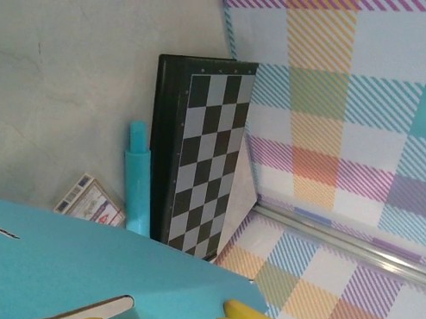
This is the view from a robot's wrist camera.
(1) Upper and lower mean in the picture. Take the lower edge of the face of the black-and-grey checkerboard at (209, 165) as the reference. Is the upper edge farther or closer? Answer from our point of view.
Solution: closer
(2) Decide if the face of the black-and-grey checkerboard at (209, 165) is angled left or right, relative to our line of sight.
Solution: right
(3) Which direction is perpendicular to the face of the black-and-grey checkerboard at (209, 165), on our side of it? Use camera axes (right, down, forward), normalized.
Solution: x=0.81, y=0.30, z=-0.50
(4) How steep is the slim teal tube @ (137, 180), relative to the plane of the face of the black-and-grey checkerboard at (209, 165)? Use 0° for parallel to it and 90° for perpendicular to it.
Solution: 5°
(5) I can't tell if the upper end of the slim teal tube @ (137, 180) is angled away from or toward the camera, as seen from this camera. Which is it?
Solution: toward
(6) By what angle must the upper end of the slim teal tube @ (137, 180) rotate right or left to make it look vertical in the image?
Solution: turn it right by 1°
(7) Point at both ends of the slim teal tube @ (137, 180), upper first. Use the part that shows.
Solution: (137, 121) and (138, 236)
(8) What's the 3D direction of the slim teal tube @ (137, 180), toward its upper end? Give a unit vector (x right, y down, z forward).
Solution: x=0.07, y=-0.95, z=-0.29
